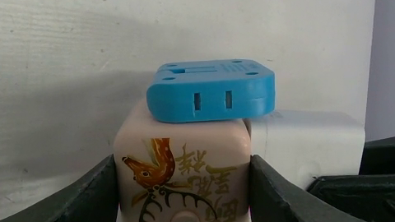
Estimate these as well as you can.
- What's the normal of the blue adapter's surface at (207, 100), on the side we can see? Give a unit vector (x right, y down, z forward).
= [0.08, 0.27, -0.96]
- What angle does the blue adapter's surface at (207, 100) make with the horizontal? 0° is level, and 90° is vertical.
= 43°.
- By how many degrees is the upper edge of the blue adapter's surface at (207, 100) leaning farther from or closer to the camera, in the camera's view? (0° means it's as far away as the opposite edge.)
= Closer by 14°.
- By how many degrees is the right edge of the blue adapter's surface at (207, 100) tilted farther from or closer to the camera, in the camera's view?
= Farther by 7°.
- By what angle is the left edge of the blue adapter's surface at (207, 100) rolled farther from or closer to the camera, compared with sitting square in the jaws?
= Closer by 5°.
